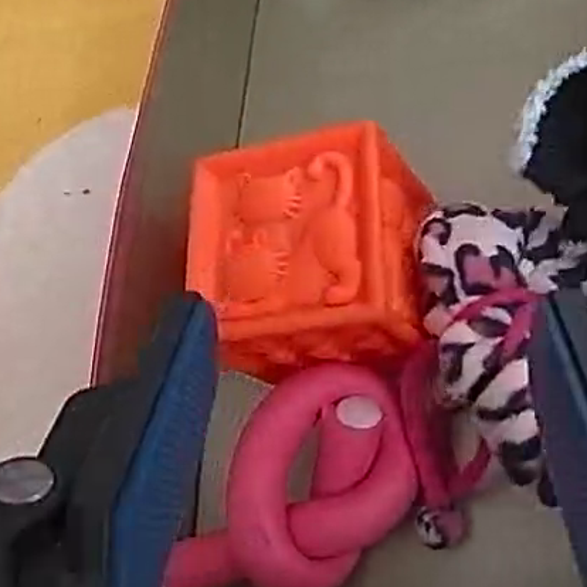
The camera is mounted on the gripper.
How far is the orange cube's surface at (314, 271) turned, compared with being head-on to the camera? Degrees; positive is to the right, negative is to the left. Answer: -26
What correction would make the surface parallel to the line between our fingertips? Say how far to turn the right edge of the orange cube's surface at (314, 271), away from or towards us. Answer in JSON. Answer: {"turn": "away", "degrees": 21}
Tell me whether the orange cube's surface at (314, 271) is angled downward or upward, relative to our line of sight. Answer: up
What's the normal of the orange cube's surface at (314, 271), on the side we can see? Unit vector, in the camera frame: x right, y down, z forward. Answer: [-0.43, -0.29, -0.85]
